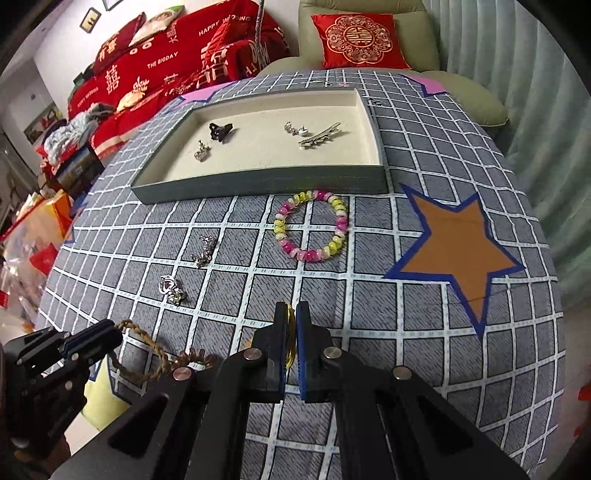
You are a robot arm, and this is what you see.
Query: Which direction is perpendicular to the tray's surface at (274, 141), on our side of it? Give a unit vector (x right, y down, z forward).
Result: (-0.12, -0.54, -0.83)
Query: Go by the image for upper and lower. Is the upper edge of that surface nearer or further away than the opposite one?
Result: further away
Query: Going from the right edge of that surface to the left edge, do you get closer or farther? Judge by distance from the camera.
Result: farther
